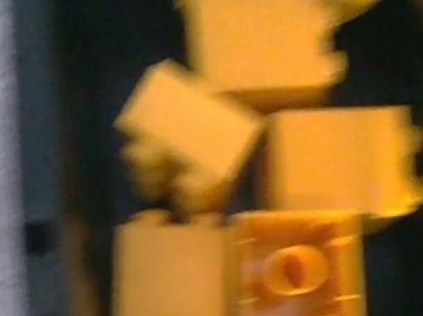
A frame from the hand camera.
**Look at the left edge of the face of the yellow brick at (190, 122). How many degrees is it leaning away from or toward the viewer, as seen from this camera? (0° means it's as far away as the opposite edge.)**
toward the viewer by 3 degrees

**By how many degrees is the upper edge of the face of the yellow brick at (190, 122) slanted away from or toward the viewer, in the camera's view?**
away from the viewer by 23 degrees

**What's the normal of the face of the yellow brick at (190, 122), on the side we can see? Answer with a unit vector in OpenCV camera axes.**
[0.09, -0.33, -0.94]

